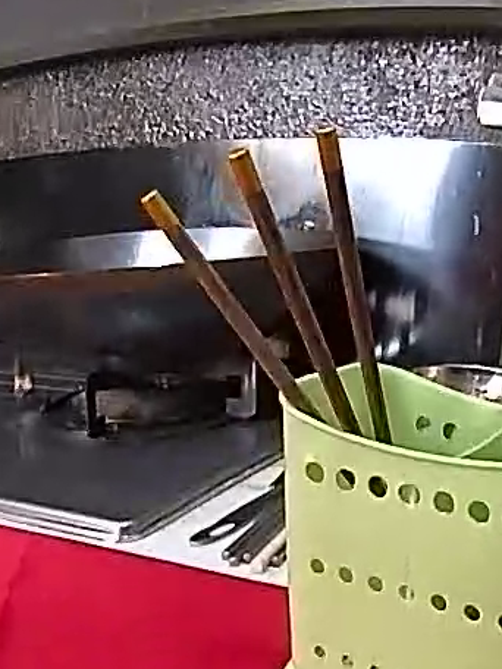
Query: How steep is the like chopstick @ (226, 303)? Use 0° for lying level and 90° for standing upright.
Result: 54°
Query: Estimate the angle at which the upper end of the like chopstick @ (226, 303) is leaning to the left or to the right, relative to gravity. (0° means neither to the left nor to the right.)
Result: 35° left
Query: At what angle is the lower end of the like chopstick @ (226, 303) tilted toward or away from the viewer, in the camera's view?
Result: 16° away
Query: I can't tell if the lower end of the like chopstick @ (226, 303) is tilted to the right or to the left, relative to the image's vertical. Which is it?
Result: Right
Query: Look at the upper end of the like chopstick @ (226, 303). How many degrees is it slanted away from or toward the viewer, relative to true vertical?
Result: 10° toward
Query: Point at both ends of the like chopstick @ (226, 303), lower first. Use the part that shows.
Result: (307, 414) and (146, 193)
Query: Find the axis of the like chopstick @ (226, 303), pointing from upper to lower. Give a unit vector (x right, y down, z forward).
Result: x=0.56, y=0.77, z=0.31
